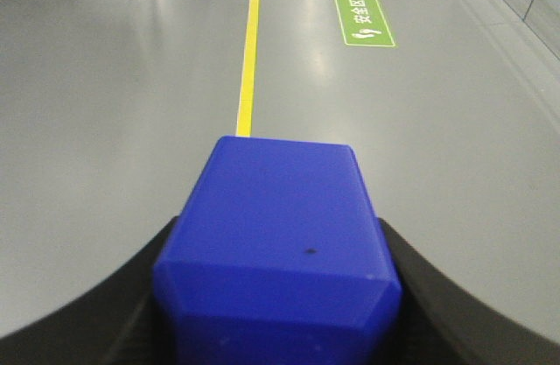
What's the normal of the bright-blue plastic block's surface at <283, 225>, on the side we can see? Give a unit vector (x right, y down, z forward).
(0.05, -0.87, -0.50)

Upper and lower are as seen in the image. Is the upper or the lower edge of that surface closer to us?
the lower edge

